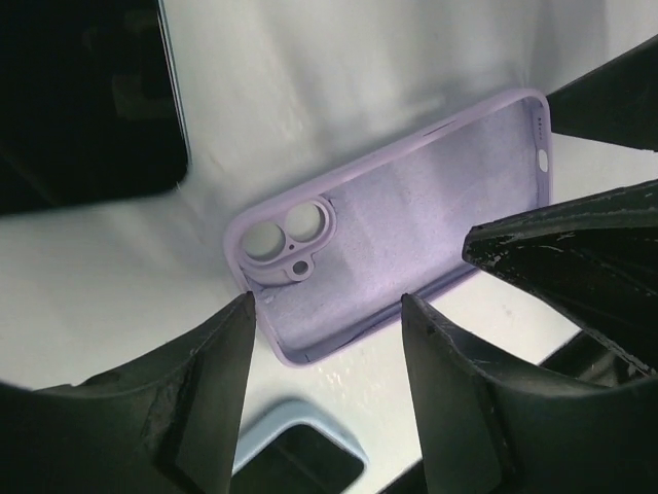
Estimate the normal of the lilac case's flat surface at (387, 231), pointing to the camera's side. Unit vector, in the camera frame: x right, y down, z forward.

(0.38, 0.34, -0.86)

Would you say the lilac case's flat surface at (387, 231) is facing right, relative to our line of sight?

Yes

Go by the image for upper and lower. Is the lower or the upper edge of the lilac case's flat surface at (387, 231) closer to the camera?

Upper

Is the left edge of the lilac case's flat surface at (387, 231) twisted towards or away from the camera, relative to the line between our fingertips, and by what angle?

23 degrees towards

